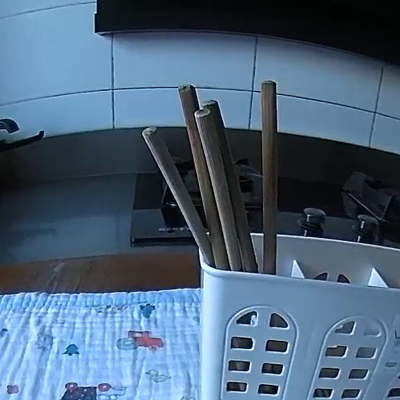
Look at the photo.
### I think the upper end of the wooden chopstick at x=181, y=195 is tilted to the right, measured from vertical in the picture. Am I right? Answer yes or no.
no

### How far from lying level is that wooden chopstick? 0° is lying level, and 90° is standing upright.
62°

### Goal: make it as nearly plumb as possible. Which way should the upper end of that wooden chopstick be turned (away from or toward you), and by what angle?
turn it away from me by 20°

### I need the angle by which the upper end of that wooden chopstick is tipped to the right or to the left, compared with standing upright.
left by 21°

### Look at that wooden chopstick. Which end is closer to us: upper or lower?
upper

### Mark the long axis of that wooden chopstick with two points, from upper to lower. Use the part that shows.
x=148, y=127 and x=213, y=264

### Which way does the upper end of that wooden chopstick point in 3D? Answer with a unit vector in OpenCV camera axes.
x=-0.31, y=-0.76, z=-0.57

